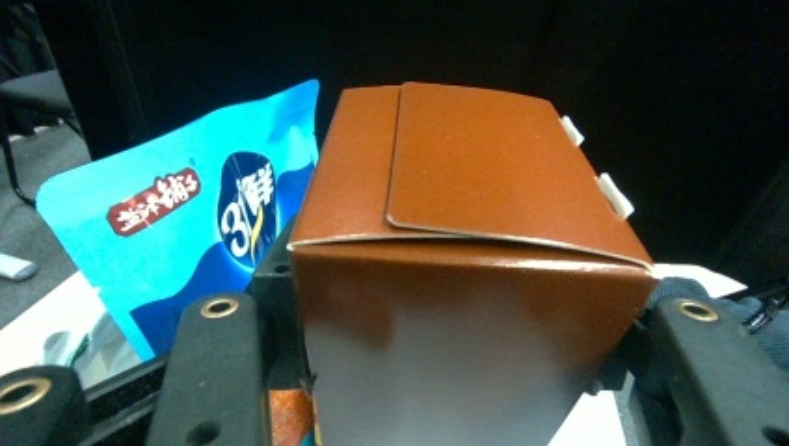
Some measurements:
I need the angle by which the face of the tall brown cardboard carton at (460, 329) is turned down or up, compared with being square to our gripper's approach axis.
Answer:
down by 20 degrees
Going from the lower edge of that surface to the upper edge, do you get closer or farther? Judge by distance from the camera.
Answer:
closer
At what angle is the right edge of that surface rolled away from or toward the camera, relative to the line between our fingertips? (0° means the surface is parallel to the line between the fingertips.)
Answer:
toward by 1 degree
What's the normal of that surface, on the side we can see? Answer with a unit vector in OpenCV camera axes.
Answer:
x=-0.02, y=0.60, z=-0.80
